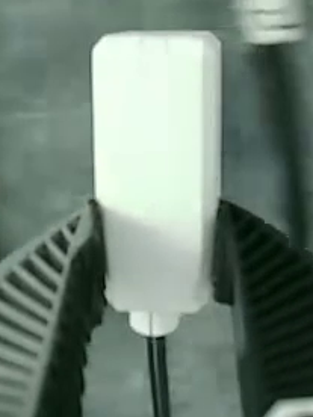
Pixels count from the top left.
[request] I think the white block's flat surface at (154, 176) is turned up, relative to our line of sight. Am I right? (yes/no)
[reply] No
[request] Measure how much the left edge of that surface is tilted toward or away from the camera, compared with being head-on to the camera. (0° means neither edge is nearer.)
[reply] Away by 10°
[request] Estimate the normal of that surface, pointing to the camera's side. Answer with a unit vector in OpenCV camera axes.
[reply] (-0.17, 0.29, -0.94)
